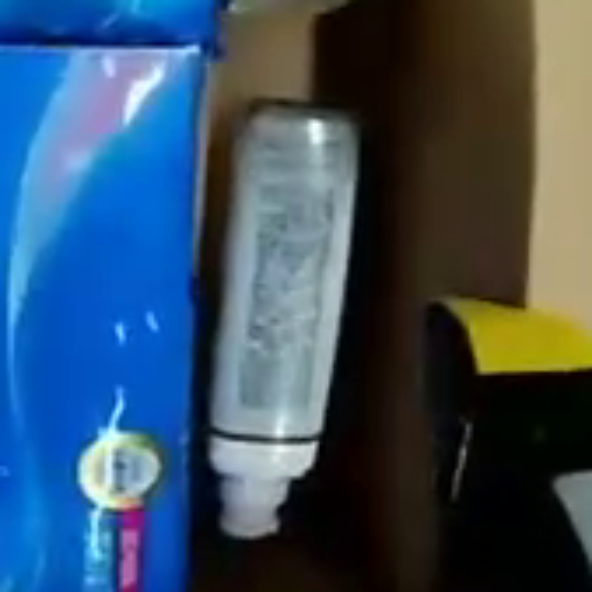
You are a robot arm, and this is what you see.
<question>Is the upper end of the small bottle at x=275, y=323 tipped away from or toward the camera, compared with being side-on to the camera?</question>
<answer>Toward.</answer>
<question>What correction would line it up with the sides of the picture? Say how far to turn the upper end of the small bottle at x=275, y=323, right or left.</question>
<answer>Turn it left by 7°.</answer>
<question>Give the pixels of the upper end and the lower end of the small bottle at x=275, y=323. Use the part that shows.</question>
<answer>x=295, y=104 and x=244, y=538</answer>
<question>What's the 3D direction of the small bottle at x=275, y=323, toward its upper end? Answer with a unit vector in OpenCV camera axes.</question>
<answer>x=0.09, y=-0.96, z=-0.25</answer>
